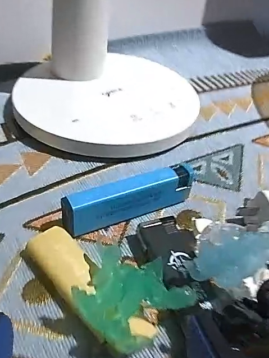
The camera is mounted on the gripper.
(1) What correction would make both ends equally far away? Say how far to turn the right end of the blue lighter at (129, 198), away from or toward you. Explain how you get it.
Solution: Ends: right (196, 177); left (62, 221)
Axis, left to right (right, down, forward): (0.87, -0.27, 0.41)
Result: turn it toward me by 23 degrees
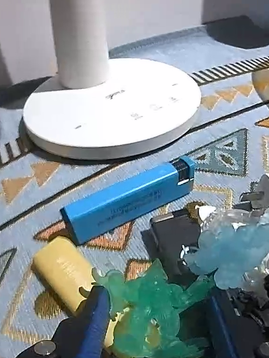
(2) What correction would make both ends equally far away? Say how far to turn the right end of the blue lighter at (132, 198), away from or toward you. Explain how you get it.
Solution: Ends: right (197, 169); left (67, 229)
Axis, left to right (right, down, forward): (0.88, -0.38, 0.29)
Result: turn it toward me by 16 degrees
